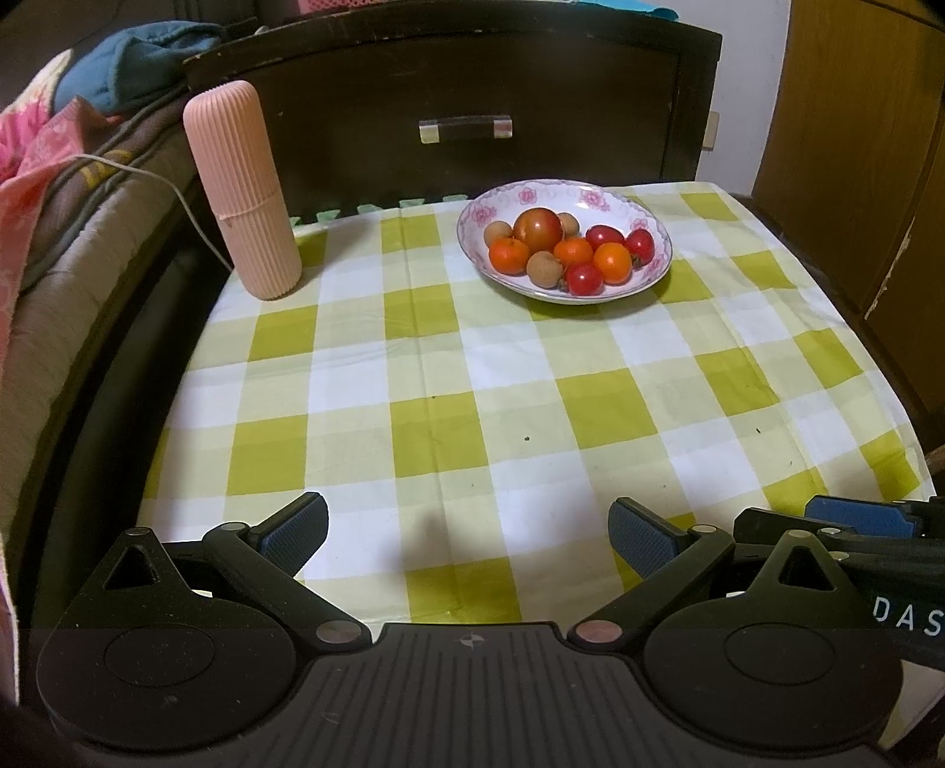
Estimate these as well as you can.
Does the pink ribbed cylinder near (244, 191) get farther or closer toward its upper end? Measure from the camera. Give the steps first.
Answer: Ends: upper (219, 86); lower (277, 297)
Axis, lower to upper (right, down, forward): (0.03, -0.62, -0.78)
Result: Closer.
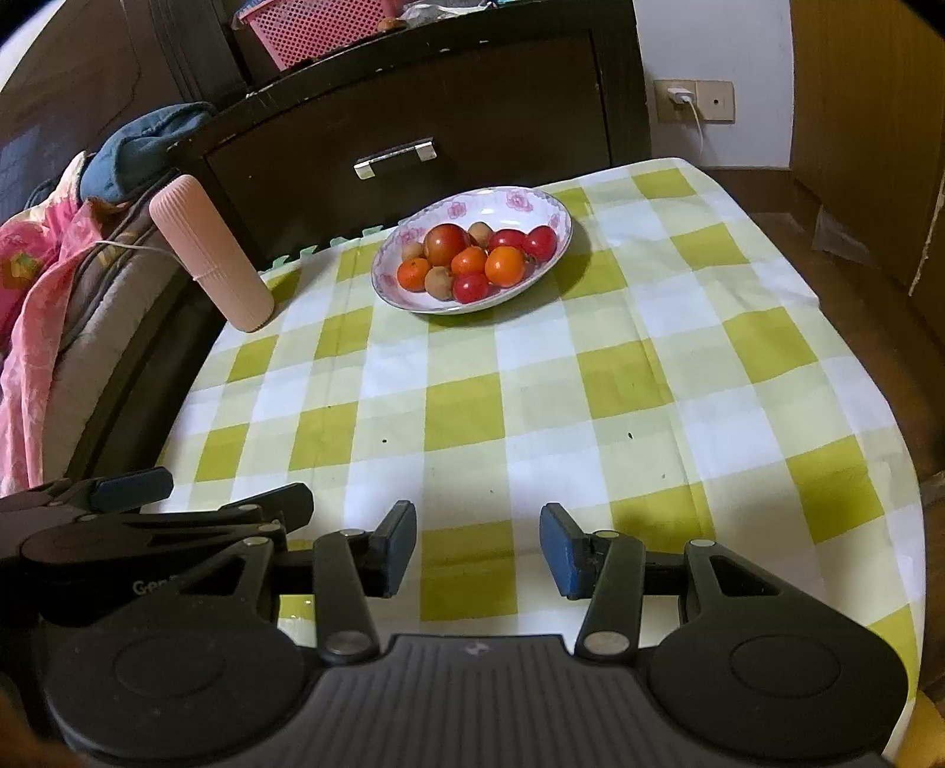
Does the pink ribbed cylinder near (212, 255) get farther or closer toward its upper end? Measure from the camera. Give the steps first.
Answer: Ends: upper (164, 187); lower (264, 324)
Axis, lower to upper (right, down, forward): (-0.23, -0.58, -0.78)
Result: Closer.
